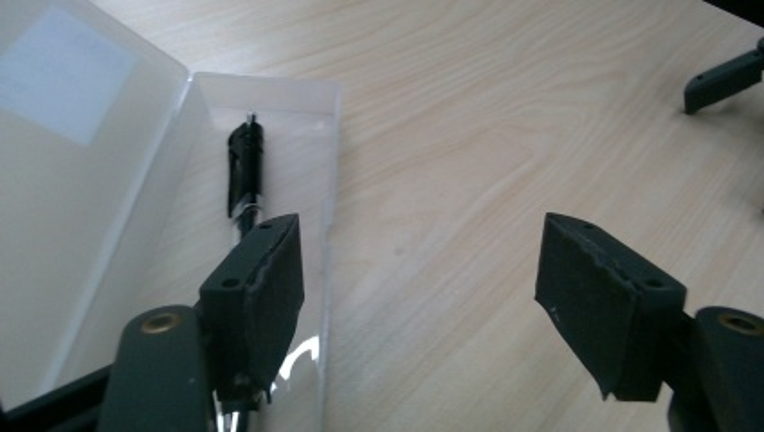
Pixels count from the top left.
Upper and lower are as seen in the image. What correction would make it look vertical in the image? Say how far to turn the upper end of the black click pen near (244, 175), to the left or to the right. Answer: Turn it 3° left.
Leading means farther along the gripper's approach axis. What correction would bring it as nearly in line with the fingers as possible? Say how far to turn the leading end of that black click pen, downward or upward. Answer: Turn it 42° down.
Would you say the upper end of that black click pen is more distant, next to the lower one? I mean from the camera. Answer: Yes.
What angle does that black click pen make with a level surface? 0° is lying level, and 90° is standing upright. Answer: 4°.
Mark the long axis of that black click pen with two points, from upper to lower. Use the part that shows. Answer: (248, 113) and (242, 236)
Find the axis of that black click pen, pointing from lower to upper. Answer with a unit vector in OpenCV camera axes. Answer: x=-0.14, y=-0.85, z=0.51
